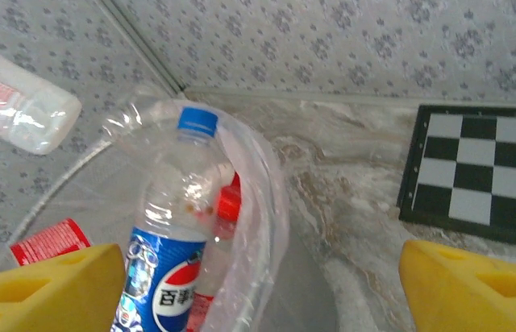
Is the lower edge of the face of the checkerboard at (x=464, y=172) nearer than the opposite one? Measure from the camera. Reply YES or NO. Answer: YES
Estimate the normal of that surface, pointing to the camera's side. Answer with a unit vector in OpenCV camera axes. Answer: x=-0.41, y=-0.54, z=-0.73
